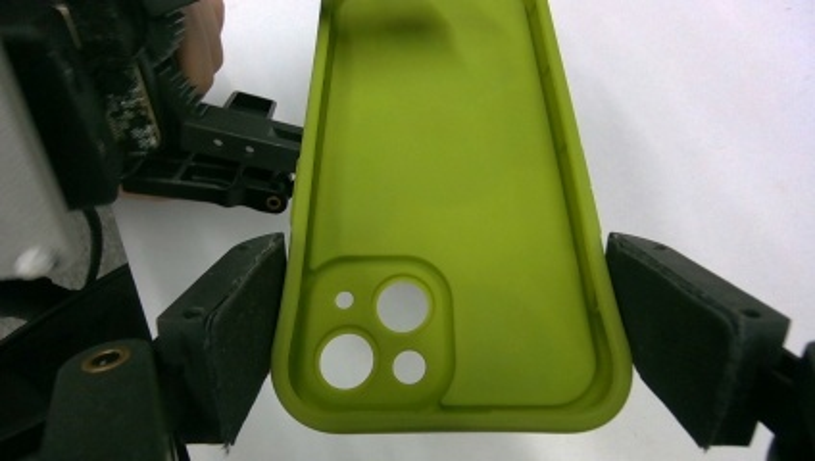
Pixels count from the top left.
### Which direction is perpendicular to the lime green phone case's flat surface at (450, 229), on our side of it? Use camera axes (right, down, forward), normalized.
x=0.01, y=-0.42, z=-0.91

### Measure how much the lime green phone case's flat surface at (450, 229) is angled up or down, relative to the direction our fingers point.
up by 42 degrees

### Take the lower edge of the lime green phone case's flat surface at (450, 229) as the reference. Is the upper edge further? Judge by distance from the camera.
yep

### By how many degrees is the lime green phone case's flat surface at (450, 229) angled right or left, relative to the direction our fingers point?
0 degrees

